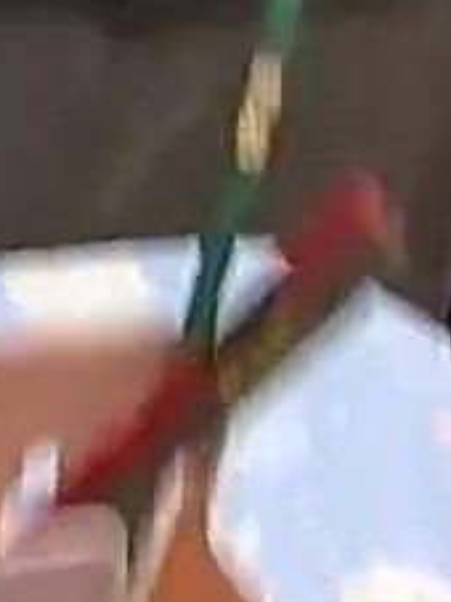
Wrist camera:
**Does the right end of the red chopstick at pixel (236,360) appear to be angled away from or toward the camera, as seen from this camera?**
toward the camera

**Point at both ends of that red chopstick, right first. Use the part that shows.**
(396,201) and (70,514)

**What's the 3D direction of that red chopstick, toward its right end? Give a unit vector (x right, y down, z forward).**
[0.68, -0.65, -0.34]

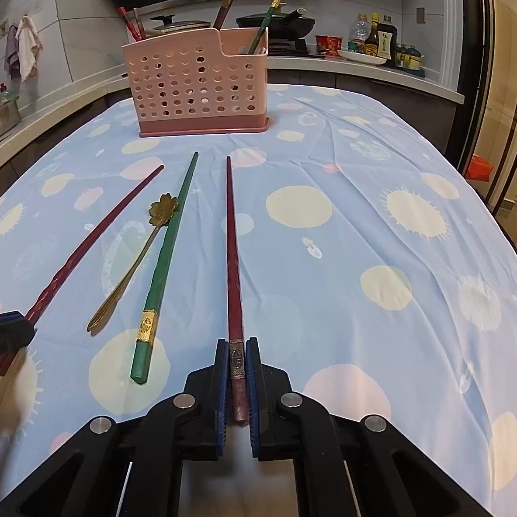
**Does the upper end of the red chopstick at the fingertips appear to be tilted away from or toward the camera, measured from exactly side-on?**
away from the camera

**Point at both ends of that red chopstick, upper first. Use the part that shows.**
(228,156) and (240,424)

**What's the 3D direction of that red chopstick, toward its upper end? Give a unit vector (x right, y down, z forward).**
[-0.09, -0.71, 0.70]

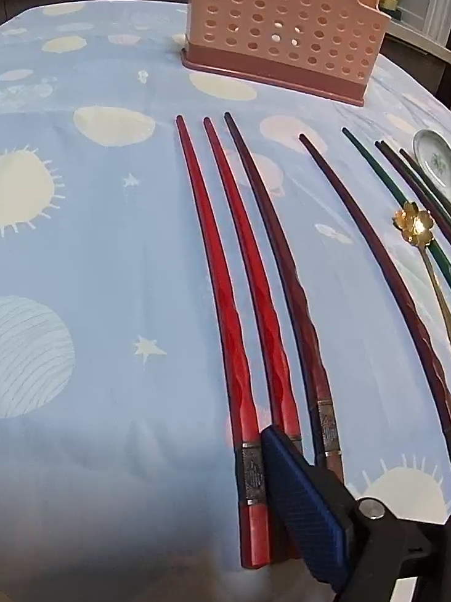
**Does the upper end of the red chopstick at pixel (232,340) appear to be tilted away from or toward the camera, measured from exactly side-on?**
away from the camera

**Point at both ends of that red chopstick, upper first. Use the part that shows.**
(178,116) and (256,568)

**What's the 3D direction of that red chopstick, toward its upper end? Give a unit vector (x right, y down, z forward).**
[-0.16, -0.82, 0.54]

